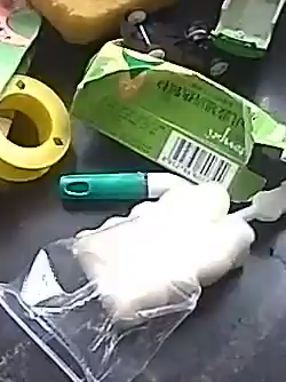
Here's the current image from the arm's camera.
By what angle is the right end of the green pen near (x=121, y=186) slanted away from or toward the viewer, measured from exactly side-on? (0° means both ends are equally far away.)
Toward by 4°.

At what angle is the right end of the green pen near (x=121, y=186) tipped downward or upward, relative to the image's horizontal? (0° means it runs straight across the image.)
Up by 3°.

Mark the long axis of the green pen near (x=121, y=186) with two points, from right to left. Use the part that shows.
(x=184, y=183) and (x=58, y=189)

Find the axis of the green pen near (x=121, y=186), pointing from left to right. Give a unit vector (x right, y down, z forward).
[1.00, -0.05, -0.04]

